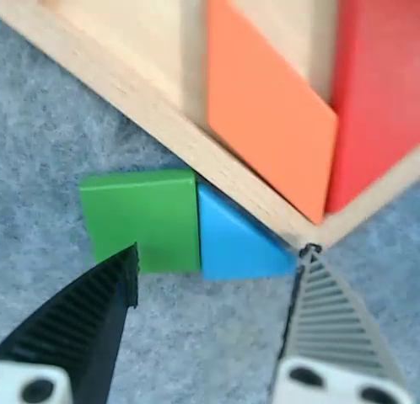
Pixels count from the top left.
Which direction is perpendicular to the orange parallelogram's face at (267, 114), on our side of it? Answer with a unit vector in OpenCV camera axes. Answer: x=0.09, y=0.44, z=-0.89
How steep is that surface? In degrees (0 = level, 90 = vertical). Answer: 1°
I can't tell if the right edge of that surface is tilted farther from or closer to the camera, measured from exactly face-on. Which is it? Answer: farther
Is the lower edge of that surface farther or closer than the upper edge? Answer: farther
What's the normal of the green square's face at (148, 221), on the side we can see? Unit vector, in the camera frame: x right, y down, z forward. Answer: x=0.08, y=0.48, z=-0.87
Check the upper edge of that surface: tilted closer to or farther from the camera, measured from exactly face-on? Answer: closer
